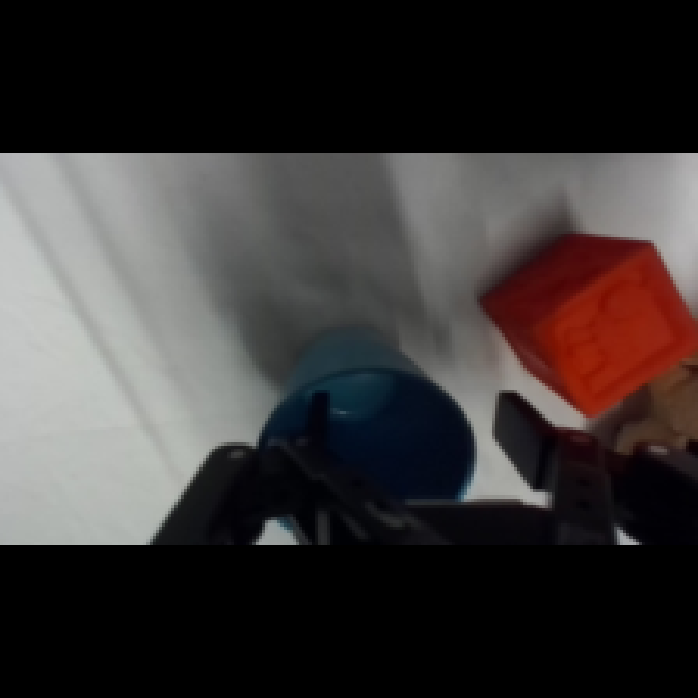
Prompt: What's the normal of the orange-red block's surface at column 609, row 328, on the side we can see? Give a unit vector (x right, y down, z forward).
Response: x=0.04, y=0.31, z=-0.95

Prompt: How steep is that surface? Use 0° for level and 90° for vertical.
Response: 1 deg

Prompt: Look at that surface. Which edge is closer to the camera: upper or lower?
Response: the upper edge

